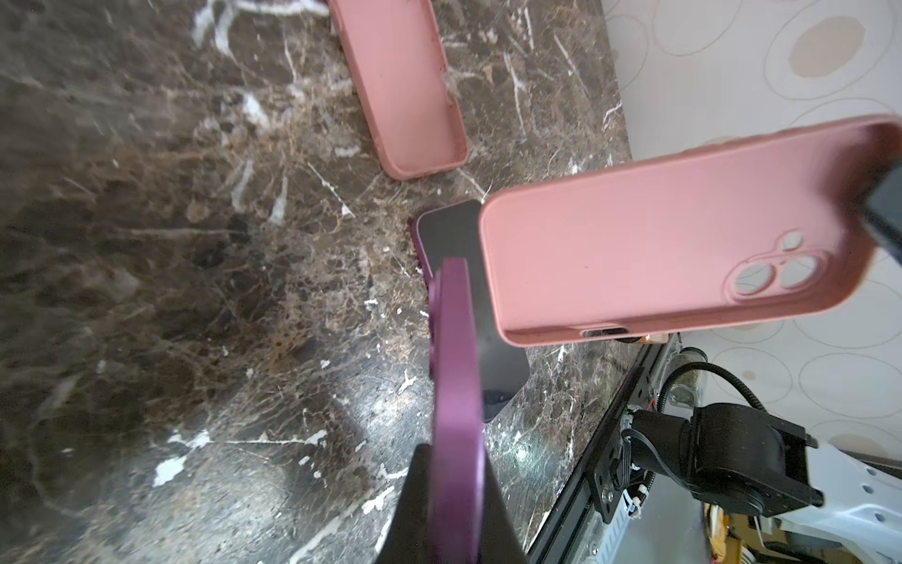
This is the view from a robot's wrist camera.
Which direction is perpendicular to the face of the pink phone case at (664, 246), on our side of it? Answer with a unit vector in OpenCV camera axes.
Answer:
(-0.07, 0.49, -0.87)
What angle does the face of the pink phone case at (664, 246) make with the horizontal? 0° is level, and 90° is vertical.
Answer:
56 deg
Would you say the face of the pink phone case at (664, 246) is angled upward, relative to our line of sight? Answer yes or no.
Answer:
No
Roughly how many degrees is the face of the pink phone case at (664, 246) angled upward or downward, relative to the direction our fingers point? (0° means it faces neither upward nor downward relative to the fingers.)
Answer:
Downward by 3 deg
